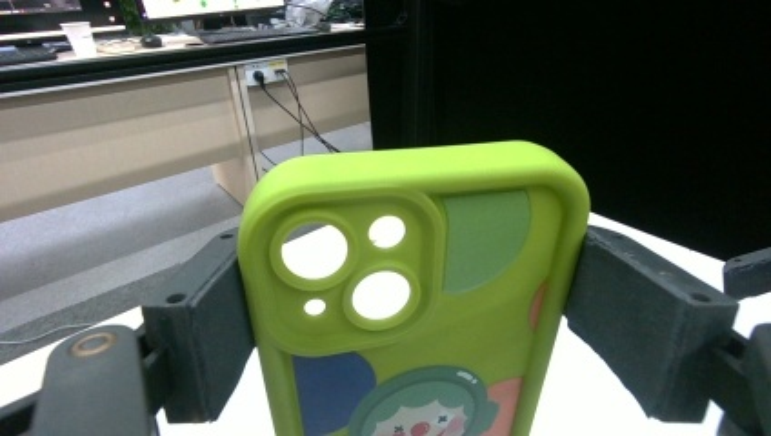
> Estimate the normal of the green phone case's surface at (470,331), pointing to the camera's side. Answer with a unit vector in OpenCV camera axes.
(0.18, 0.39, -0.90)
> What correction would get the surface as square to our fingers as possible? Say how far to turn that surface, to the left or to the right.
turn it 10° to the left
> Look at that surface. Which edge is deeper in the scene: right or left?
the right edge
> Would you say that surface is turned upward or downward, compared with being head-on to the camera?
downward
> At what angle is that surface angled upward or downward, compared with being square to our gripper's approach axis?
6° downward
